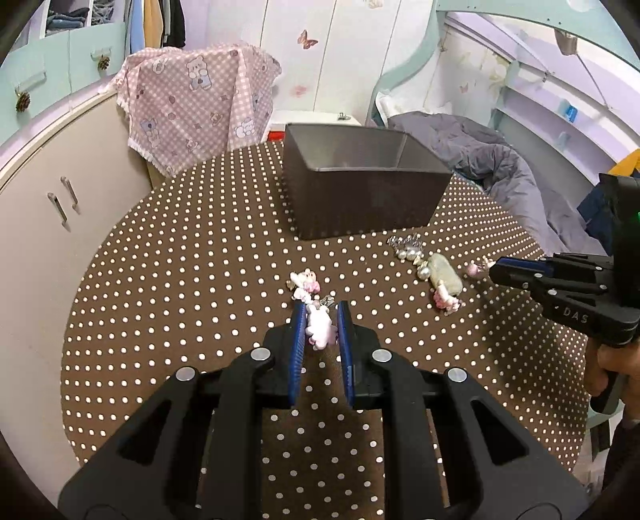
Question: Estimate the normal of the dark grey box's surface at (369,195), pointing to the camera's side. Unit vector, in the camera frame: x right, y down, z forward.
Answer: (0.29, 0.76, -0.58)

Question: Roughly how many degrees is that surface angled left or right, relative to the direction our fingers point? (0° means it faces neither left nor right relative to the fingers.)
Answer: 20 deg right

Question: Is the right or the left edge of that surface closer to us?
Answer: left

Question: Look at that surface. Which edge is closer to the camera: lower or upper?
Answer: upper

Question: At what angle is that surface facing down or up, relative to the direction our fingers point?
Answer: 35 deg down

